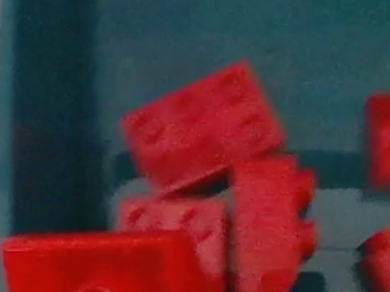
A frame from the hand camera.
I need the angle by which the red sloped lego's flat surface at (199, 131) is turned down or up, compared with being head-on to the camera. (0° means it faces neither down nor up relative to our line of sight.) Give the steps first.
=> Normal (right, down, forward): (-0.12, -0.27, -0.96)
Result: 17 degrees up
